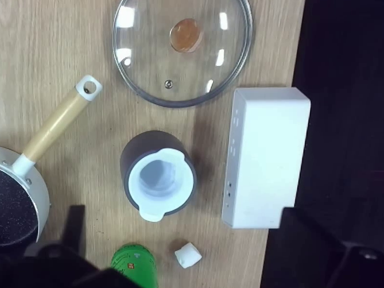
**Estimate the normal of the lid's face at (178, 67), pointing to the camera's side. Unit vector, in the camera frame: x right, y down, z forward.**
(0.18, 0.25, -0.95)

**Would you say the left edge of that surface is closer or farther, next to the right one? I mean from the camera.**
Closer.

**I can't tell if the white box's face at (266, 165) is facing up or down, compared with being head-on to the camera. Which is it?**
Down.

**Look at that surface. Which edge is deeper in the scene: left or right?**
The right edge.

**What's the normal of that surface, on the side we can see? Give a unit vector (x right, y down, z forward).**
(0.15, 0.26, -0.96)

